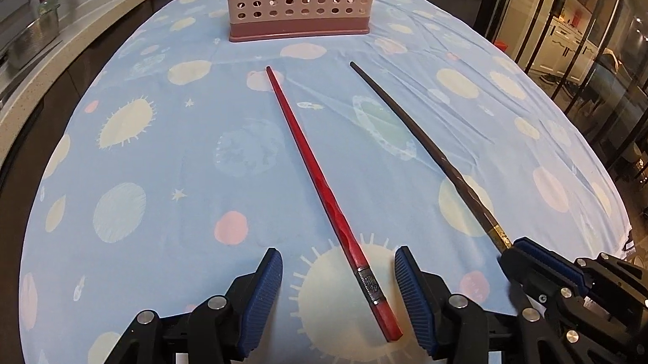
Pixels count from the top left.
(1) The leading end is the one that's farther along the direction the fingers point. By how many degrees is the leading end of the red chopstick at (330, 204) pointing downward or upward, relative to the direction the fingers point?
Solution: 41 degrees upward
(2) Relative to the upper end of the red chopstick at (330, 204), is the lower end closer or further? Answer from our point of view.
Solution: closer
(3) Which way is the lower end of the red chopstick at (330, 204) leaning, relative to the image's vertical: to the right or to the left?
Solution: to the right
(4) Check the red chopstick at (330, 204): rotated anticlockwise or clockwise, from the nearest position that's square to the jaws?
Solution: anticlockwise
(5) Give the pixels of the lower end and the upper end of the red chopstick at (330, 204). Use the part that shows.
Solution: (396, 340) and (267, 66)
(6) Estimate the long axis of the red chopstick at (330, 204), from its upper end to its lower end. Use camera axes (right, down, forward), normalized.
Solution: x=0.37, y=0.76, z=-0.53
